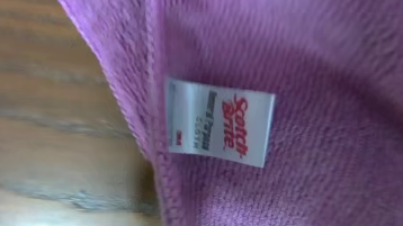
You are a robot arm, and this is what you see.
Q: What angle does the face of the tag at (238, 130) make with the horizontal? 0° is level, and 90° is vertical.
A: 18°
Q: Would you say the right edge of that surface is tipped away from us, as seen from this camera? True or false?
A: false
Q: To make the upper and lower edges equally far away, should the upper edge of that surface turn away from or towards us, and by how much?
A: turn it away from us by 6°
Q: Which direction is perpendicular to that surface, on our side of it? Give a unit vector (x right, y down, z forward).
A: x=-0.30, y=0.05, z=-0.95
